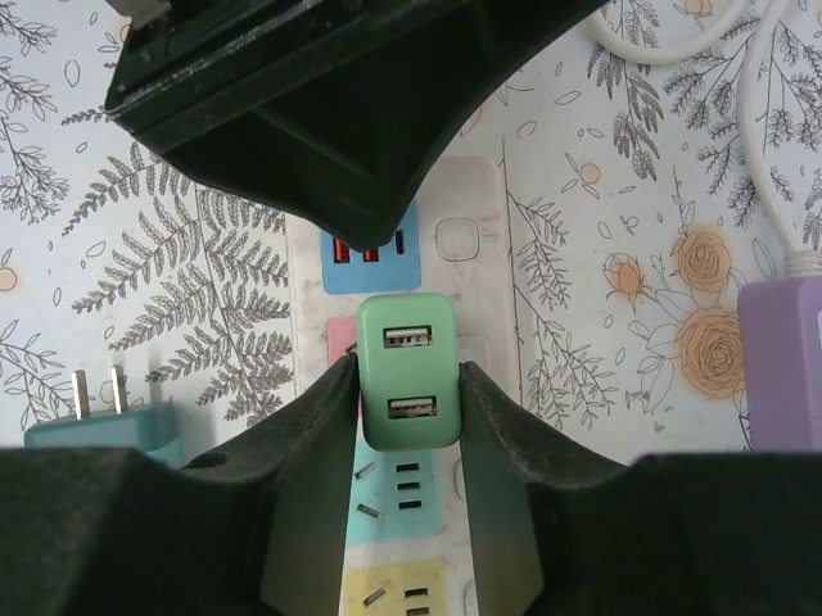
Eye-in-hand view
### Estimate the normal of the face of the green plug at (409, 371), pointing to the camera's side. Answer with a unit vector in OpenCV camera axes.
[0.06, -0.08, -1.00]

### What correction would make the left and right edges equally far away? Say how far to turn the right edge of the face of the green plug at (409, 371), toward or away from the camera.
turn it 3 deg toward the camera

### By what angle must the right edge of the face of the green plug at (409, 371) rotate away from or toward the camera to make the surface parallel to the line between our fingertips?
turn it 4 deg toward the camera

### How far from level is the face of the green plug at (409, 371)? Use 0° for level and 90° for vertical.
4 deg

